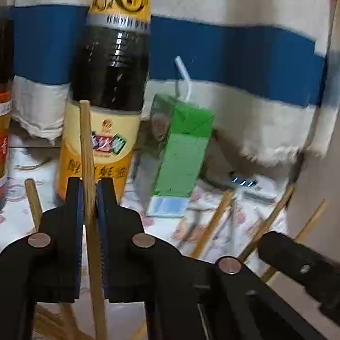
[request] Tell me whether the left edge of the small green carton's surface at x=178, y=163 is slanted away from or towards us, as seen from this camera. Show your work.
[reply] Normal (right, down, forward): [0.32, 0.41, -0.85]
Result: towards
